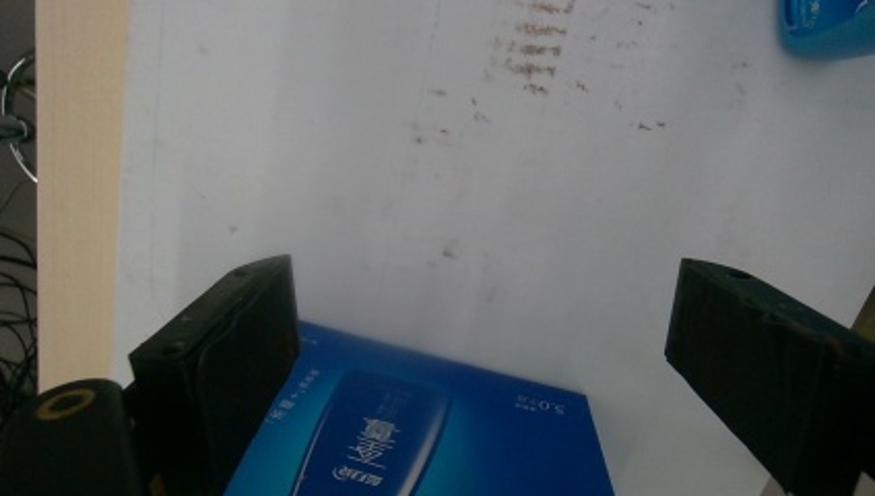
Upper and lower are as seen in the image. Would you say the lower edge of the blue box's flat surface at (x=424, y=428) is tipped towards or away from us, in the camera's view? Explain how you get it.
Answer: Normal (right, down, forward): x=0.22, y=-0.94, z=-0.26
Result: Towards.
